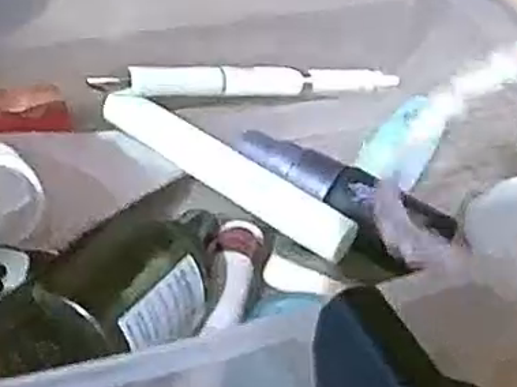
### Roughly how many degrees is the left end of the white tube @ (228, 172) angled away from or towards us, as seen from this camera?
22° away

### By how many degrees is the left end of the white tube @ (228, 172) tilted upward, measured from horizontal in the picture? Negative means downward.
33

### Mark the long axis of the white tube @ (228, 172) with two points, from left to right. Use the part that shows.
(108, 95) and (348, 249)

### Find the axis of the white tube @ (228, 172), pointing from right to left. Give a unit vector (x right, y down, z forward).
[-0.79, -0.51, 0.33]

